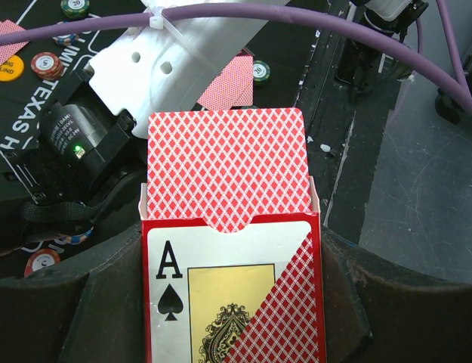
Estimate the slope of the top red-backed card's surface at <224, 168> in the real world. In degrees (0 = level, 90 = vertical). 4 degrees
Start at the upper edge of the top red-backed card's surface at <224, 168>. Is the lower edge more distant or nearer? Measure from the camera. nearer
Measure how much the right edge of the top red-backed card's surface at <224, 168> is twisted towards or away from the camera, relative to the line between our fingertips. 1 degree away
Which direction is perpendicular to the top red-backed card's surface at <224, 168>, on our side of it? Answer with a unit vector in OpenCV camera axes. x=0.02, y=-0.29, z=-0.96
